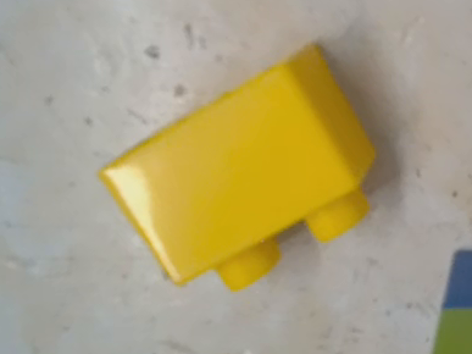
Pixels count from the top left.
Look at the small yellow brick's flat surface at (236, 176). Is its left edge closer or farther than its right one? farther
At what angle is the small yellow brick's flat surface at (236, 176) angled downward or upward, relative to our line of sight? downward by 20 degrees
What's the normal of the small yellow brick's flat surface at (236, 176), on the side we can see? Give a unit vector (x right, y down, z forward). (-0.31, 0.32, -0.90)
